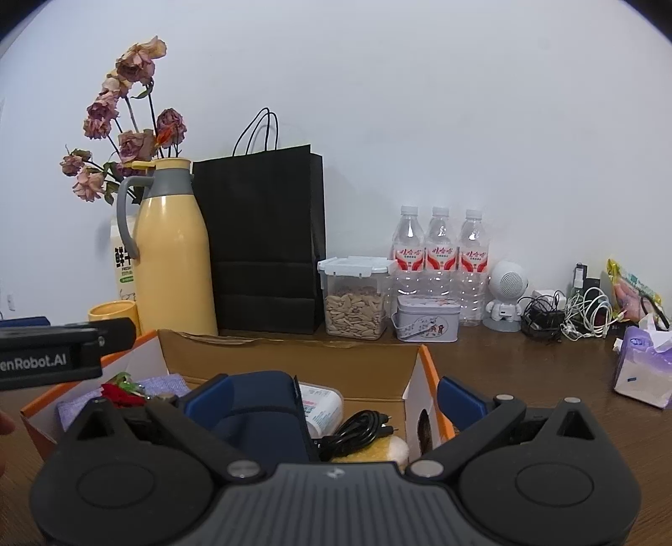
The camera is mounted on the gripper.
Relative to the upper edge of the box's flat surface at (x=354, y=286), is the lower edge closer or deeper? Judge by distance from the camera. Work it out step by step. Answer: Normal (right, down, forward): x=-0.28, y=0.13, z=-0.95
Result: deeper
